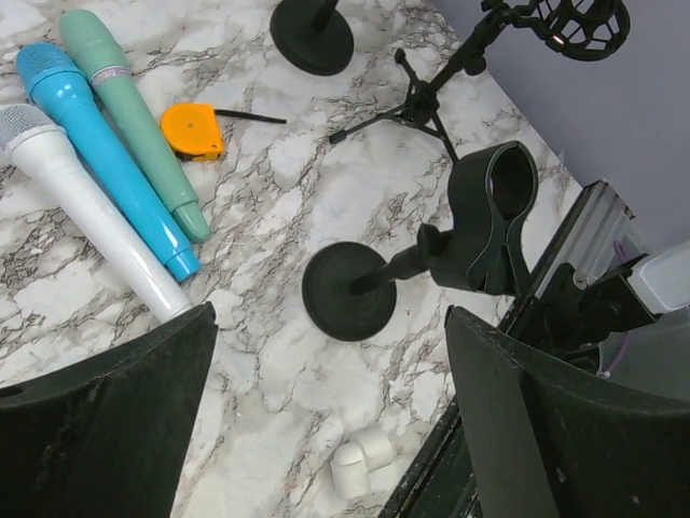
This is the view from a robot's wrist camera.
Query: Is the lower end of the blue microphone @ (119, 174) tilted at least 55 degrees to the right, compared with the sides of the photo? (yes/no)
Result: no
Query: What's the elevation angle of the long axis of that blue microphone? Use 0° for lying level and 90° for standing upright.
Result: 4 degrees
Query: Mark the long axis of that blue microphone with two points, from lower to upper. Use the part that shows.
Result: (189, 276) and (28, 45)
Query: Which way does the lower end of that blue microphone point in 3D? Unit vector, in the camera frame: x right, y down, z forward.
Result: x=0.55, y=0.83, z=0.08
